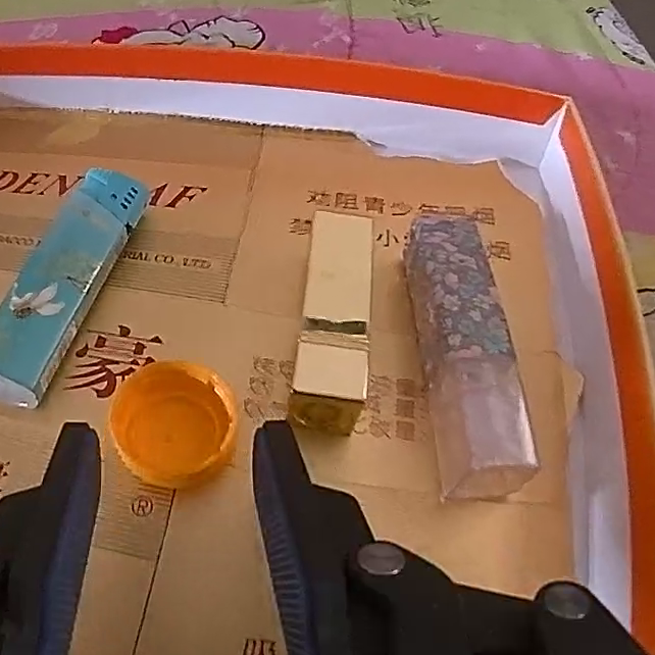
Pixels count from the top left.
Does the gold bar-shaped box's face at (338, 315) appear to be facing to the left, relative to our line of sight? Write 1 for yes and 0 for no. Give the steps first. Normal (right, down, forward): x=0.12, y=-0.57, z=-0.81
Result: 0
